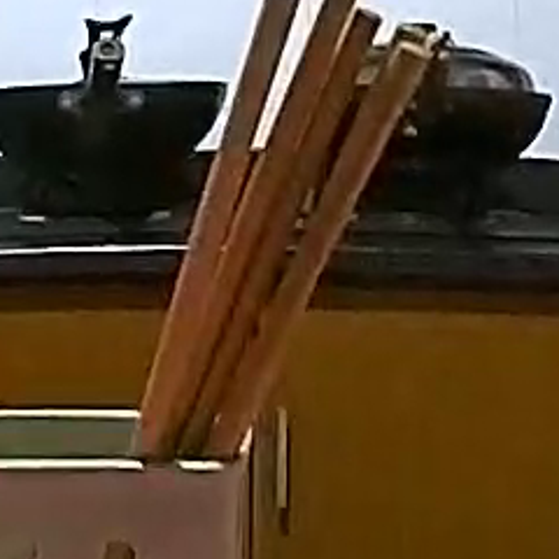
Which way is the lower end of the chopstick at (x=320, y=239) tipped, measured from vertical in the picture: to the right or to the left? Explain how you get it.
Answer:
Ends: lower (x=217, y=458); upper (x=425, y=22)
Result: left
